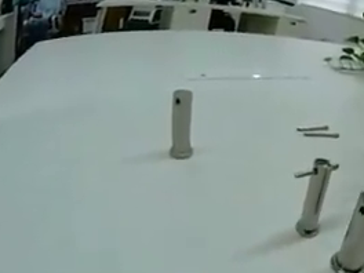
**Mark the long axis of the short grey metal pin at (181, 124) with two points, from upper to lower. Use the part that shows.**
(182, 90) and (181, 158)

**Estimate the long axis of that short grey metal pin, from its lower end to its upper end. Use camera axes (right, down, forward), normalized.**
(-0.01, -0.89, -0.46)

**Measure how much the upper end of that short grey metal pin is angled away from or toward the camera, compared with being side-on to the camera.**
25° toward

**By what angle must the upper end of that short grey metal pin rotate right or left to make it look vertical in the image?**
turn it 1° left

